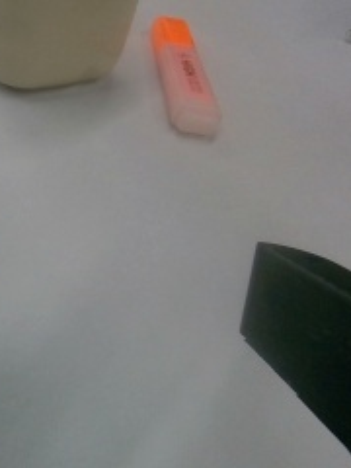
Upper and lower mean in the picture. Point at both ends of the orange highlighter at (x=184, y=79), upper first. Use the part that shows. (x=165, y=15) and (x=202, y=139)
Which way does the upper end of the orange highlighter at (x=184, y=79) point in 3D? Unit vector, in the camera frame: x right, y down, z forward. (-0.13, -0.77, 0.62)
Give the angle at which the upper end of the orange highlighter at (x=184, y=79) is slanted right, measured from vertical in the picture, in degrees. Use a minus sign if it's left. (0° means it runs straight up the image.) -16
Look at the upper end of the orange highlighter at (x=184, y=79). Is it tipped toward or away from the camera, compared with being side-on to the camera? away
